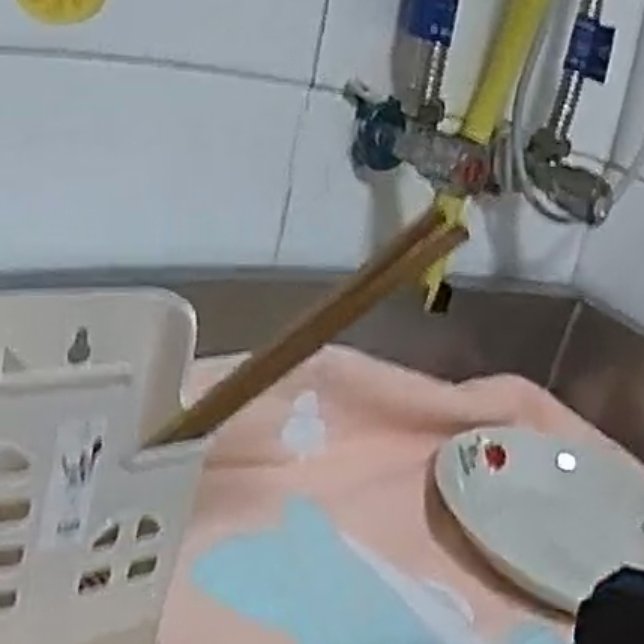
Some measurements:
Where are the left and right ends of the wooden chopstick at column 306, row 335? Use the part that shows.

column 154, row 455 and column 456, row 218

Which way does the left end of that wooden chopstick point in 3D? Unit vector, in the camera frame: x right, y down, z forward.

(-0.78, 0.61, 0.13)

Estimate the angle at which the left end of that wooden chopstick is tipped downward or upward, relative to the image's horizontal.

Down by 38°

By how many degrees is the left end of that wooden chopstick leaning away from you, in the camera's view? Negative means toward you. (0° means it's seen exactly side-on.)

9

